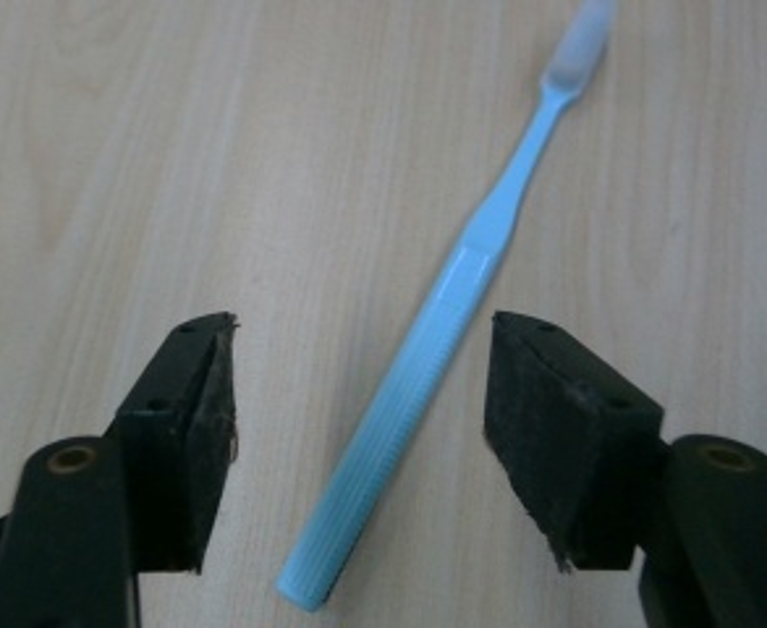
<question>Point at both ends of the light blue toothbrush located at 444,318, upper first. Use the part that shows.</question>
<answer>610,0 and 294,604</answer>
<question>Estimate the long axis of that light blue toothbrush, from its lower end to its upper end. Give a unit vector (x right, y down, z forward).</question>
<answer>[0.46, -0.85, 0.24]</answer>
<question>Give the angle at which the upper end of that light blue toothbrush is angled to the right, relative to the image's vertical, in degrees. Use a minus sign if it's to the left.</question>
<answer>28</answer>
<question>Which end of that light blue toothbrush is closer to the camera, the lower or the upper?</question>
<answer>Lower</answer>
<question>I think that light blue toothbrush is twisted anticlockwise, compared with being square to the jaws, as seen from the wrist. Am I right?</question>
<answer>No</answer>
